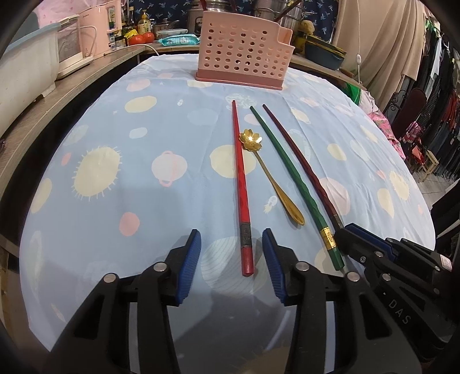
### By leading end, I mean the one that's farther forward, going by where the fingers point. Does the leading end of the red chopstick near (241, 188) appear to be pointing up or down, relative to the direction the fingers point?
Up

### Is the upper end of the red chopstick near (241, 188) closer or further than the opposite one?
Further

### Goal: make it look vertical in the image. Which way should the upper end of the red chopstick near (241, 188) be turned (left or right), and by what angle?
Turn it right by 5 deg

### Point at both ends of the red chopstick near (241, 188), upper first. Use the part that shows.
(233, 100) and (248, 276)

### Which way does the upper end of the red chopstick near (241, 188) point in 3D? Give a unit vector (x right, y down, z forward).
[-0.03, -0.81, 0.59]

